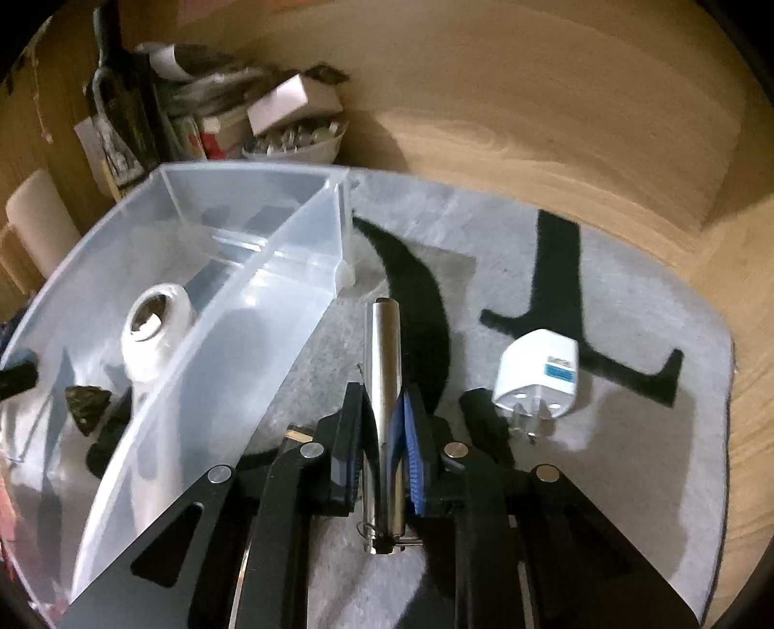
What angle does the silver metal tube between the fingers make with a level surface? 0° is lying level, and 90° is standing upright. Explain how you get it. Ends: upper <383, 298>; lower <383, 553>
Axis, lower to upper (right, down, forward): (-0.01, -0.87, 0.50)
Up: (0.01, -0.59, -0.81)
Result: 6°
